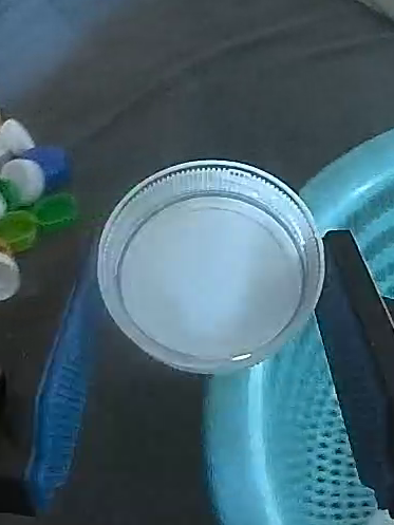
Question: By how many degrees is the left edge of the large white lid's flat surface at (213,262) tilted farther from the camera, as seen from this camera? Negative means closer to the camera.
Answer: 0

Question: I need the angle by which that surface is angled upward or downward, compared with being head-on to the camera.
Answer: Up by 21°

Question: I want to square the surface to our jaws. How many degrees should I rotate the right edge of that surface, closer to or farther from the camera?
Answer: Turn it farther from the camera by 1°

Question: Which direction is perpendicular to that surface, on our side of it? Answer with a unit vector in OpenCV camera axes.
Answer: (-0.02, -0.35, -0.93)

